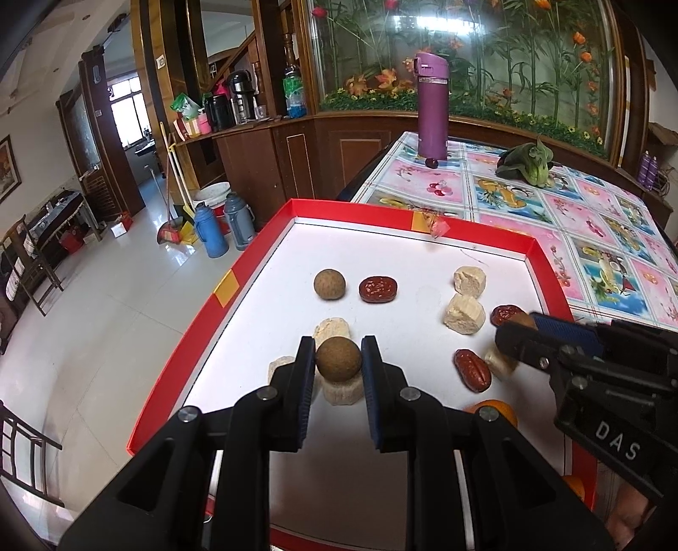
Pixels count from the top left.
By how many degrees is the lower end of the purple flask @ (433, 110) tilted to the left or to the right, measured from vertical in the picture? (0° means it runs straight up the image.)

0°

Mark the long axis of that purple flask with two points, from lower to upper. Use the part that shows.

(430, 168) and (431, 52)

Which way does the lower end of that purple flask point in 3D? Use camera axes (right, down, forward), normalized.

[0.09, 0.73, 0.68]

